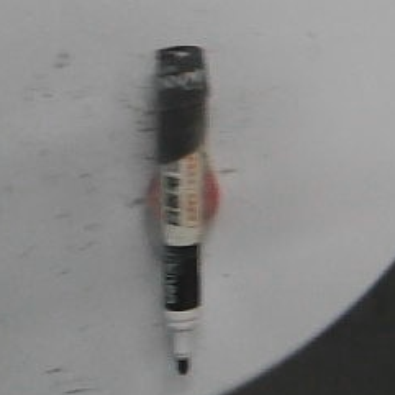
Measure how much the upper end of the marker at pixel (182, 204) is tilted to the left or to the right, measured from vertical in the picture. to the left by 1°
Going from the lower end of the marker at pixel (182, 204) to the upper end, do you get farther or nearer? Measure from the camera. nearer
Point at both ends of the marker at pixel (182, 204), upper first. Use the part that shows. (181, 46) and (184, 374)
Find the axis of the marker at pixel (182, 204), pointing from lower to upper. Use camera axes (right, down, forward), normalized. [-0.04, -0.94, -0.33]
